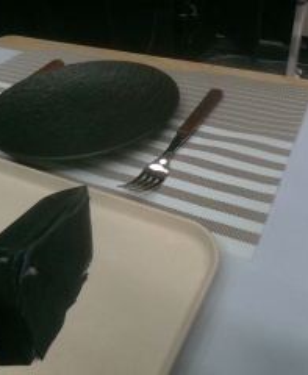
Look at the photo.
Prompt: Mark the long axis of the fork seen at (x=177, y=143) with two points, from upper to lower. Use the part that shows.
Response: (x=219, y=88) and (x=136, y=197)

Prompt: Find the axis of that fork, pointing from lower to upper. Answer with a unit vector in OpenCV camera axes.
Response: [0.49, -0.67, 0.57]

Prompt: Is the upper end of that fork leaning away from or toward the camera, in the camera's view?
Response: away from the camera

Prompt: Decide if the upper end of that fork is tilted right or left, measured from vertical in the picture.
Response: right

